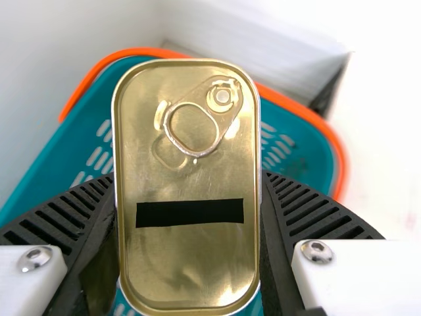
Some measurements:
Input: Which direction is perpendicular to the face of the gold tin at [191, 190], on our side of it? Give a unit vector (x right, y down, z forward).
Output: (0.05, 0.01, -1.00)
